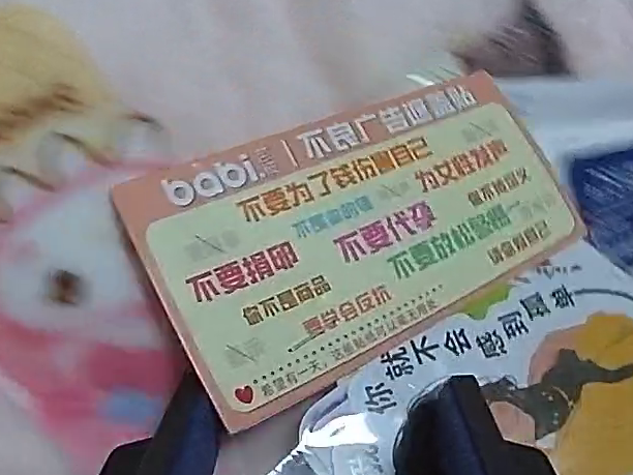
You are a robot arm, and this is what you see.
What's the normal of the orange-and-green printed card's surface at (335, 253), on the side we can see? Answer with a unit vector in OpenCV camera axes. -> x=0.34, y=-0.32, z=-0.89
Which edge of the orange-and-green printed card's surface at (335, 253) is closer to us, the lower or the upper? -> The lower edge
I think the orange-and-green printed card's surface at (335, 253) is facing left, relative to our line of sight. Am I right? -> No
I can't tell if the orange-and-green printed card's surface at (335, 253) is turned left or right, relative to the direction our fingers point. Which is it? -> Right
